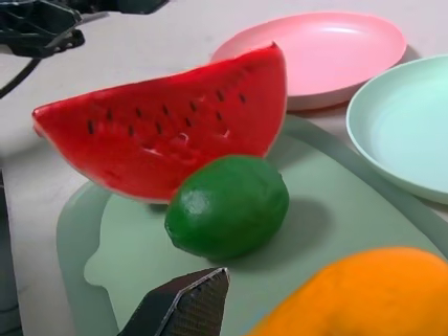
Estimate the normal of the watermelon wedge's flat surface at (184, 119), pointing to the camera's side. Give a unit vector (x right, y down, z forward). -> x=0.20, y=0.05, z=-0.98
